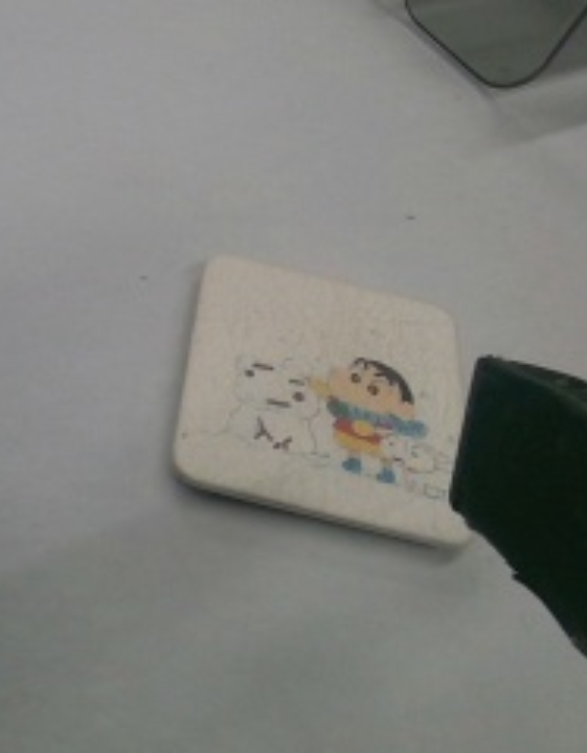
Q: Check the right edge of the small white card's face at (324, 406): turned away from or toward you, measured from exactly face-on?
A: away from me
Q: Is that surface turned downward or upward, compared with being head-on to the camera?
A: upward
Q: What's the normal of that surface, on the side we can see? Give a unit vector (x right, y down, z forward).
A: x=0.35, y=-0.52, z=-0.78
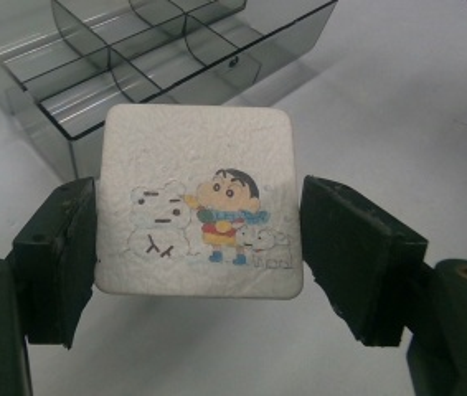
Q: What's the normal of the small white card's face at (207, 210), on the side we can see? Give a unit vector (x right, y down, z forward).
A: x=0.19, y=-0.27, z=-0.95
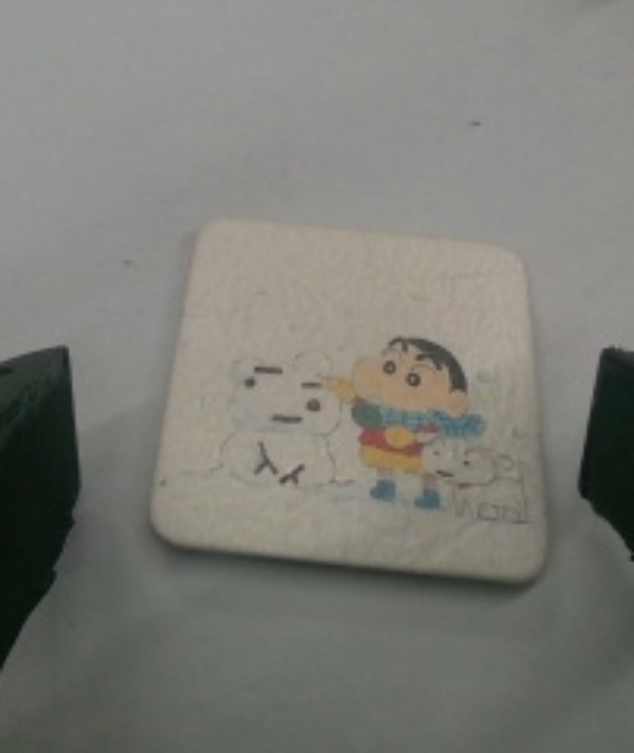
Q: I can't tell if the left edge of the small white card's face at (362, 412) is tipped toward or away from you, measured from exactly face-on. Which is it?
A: toward me
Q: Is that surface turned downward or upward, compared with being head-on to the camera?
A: upward
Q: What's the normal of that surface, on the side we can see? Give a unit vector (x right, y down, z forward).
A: x=0.10, y=-0.41, z=-0.90
